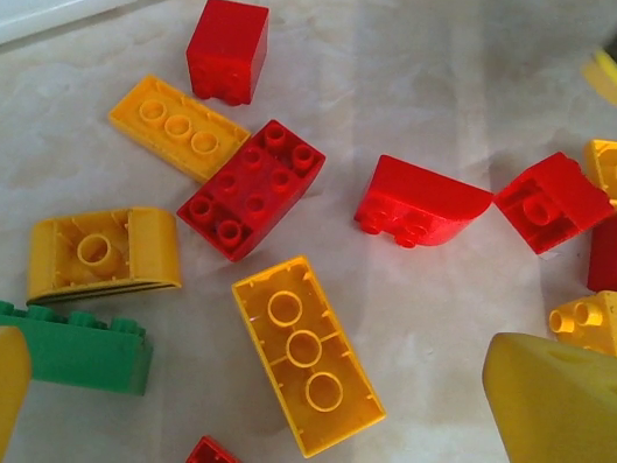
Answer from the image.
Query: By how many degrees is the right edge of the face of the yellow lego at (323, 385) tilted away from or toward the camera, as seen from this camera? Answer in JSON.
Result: {"direction": "away", "degrees": 6}
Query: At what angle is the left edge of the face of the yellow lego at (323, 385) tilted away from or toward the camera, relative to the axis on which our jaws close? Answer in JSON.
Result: {"direction": "away", "degrees": 2}
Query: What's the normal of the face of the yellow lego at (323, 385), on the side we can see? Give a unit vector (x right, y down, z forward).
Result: (0.07, -0.41, -0.91)
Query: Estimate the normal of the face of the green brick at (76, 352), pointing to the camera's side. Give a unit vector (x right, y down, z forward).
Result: (0.13, -0.29, -0.95)
